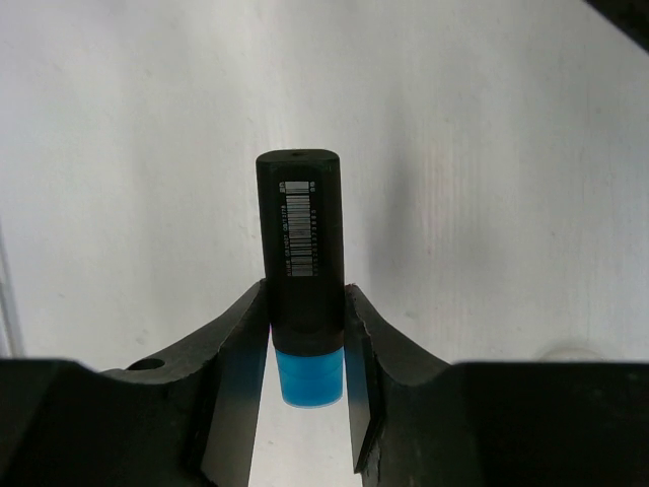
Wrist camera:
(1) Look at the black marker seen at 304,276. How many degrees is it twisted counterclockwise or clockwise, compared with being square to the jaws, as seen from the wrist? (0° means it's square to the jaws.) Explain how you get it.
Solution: Ends: upper 296,150; lower 313,406
Axis, lower to upper (right, down, forward): x=-0.03, y=-0.88, z=-0.47
Fingers: x=0.01, y=-0.77, z=0.64
Result: 2 degrees counterclockwise
